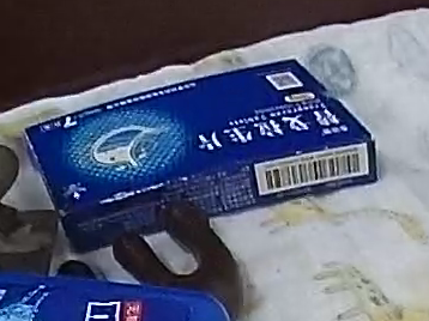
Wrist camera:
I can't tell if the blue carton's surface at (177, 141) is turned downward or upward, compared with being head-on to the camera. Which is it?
Upward
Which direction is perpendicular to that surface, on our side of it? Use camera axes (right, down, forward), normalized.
x=-0.12, y=-0.80, z=-0.59
